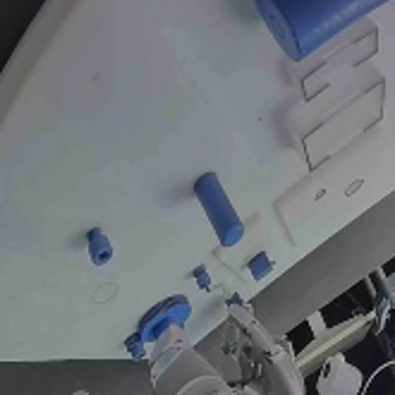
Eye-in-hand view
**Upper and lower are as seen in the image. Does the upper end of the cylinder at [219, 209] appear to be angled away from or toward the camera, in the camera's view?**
Away

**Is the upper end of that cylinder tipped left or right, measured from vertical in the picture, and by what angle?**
27 deg left

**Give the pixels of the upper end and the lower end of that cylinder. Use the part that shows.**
[202, 177] and [235, 242]

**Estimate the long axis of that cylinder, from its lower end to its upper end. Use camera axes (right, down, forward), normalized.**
(-0.42, -0.69, 0.58)

